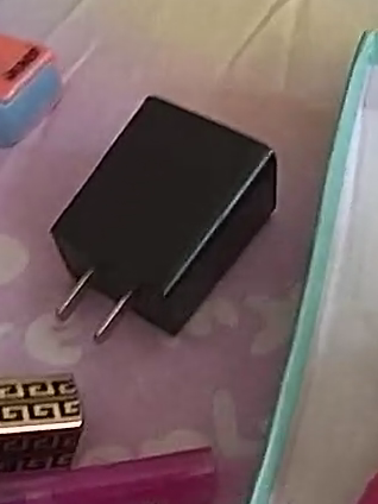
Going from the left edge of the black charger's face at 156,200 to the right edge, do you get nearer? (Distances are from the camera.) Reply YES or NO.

YES

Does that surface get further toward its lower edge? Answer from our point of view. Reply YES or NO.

NO

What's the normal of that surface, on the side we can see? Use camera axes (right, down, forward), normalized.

x=-0.11, y=-0.47, z=-0.88

